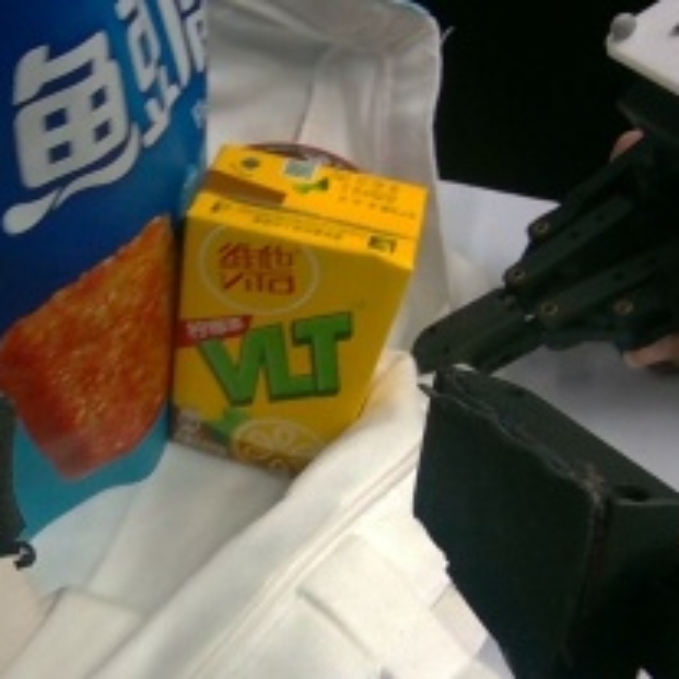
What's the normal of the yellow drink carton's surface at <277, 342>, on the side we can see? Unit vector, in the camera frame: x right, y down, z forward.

(-0.17, 0.63, -0.76)

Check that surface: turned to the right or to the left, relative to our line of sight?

left

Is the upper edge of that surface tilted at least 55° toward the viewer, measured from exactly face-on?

nope

